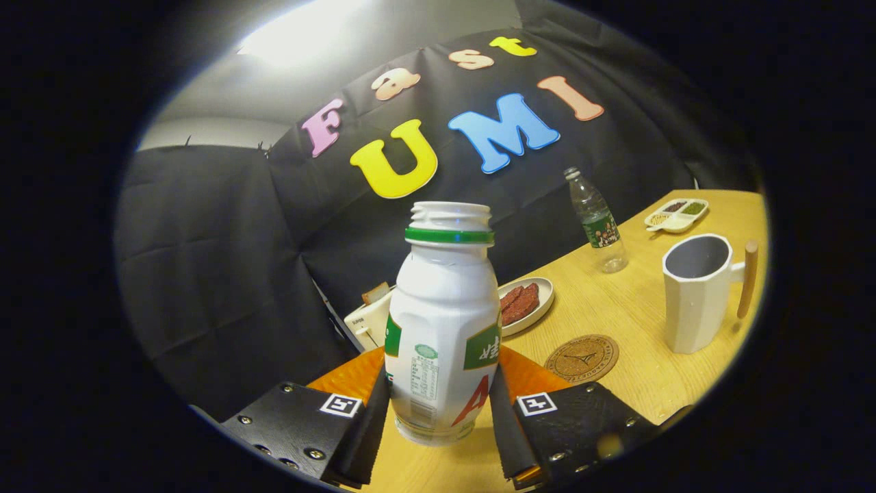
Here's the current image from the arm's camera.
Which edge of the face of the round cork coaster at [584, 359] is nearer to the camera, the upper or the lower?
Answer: lower
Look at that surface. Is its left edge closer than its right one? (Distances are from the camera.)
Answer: no
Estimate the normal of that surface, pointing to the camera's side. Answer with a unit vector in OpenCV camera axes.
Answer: (-0.46, -0.89, 0.03)
